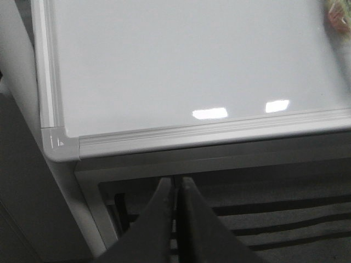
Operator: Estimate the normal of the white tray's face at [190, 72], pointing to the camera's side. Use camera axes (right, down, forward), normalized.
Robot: [-0.04, 0.08, -1.00]
